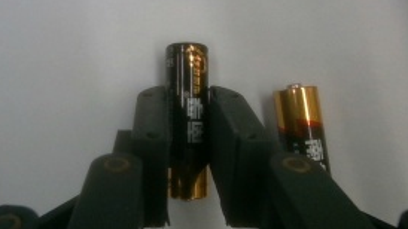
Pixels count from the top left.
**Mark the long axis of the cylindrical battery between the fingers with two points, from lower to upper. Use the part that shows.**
(190,200) and (186,43)

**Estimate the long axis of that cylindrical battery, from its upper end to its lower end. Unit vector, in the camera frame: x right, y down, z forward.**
x=0.02, y=1.00, z=0.00

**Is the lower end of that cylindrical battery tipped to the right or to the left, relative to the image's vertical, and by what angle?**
to the right by 1°

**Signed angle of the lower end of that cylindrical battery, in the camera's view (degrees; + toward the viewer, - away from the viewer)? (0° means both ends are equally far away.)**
-1

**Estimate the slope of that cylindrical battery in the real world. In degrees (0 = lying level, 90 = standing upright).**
1°

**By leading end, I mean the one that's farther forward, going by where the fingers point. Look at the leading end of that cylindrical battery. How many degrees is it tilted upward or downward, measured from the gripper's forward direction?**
upward by 68°

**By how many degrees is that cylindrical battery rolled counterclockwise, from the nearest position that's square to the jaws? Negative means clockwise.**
1

